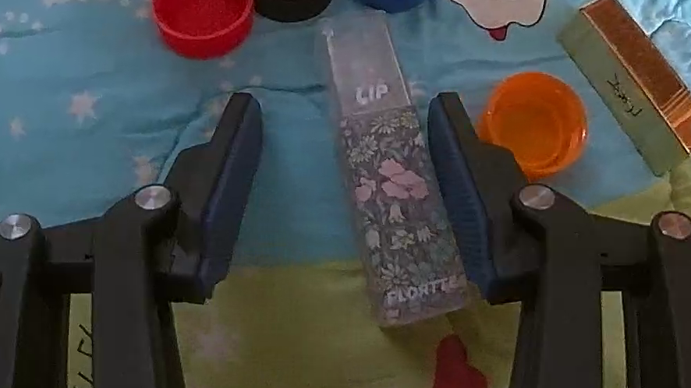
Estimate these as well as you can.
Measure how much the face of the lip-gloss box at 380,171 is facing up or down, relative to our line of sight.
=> up by 17°
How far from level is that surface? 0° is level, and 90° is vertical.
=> 4°
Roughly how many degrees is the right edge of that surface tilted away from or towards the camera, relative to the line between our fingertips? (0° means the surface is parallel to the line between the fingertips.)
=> away from the camera by 2°
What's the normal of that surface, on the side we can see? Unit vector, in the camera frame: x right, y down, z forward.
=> [0.04, -0.25, -0.97]
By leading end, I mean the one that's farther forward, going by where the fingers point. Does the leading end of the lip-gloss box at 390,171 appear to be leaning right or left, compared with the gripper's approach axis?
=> left
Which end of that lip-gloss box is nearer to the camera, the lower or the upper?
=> the lower end
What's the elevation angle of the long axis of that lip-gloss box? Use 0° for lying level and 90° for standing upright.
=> 1°
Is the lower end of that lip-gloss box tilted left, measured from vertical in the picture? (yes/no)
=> no
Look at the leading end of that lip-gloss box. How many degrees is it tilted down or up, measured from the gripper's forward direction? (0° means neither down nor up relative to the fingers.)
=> up by 36°
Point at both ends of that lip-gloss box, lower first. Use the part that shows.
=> 427,320 and 352,20
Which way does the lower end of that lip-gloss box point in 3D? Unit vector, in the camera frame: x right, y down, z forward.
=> [0.19, 0.95, -0.23]
